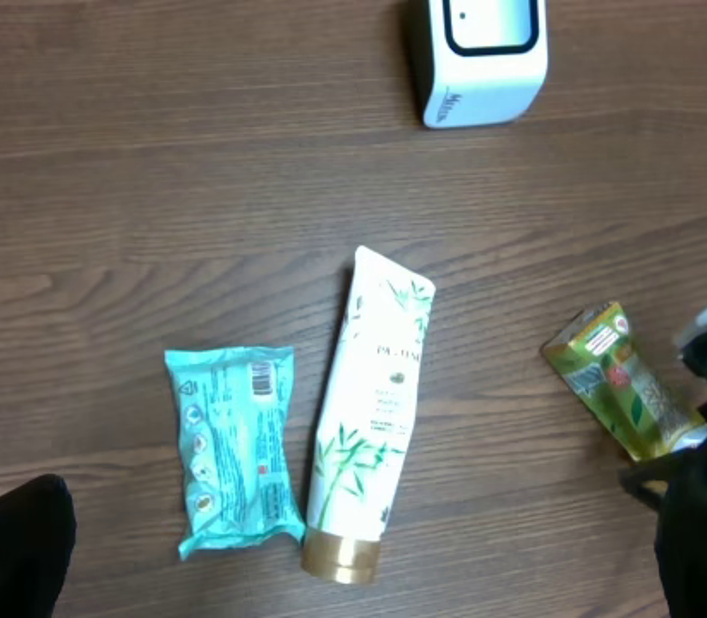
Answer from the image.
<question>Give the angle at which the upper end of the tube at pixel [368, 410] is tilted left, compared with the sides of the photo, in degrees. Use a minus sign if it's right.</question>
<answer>-11</answer>
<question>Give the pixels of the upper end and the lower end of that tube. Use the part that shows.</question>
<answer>[398, 254] and [334, 581]</answer>
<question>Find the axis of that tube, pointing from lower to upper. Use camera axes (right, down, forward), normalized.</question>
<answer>x=0.20, y=-0.95, z=0.25</answer>
